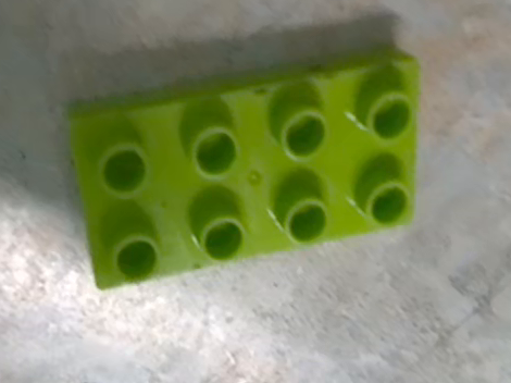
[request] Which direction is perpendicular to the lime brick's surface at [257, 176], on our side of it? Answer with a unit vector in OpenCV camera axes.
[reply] (0.32, 0.35, -0.88)
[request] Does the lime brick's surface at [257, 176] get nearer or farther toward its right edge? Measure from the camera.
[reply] farther
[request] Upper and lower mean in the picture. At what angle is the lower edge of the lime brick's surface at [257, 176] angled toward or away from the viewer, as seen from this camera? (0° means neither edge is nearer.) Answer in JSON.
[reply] {"direction": "away", "degrees": 21}
